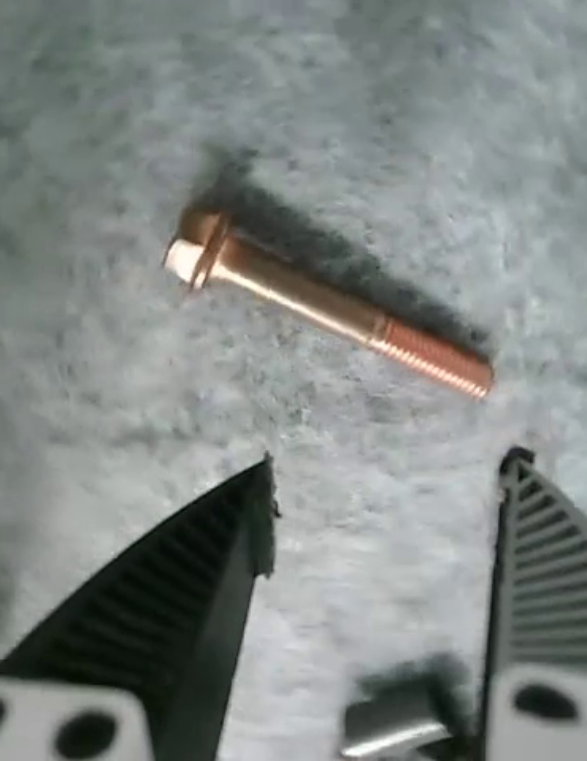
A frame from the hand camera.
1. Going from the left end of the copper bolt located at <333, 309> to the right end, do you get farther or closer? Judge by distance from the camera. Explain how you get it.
Ends: right <491, 384>; left <174, 233>
Axis, left to right (right, down, forward): [0.89, 0.40, 0.20]
Result: Farther
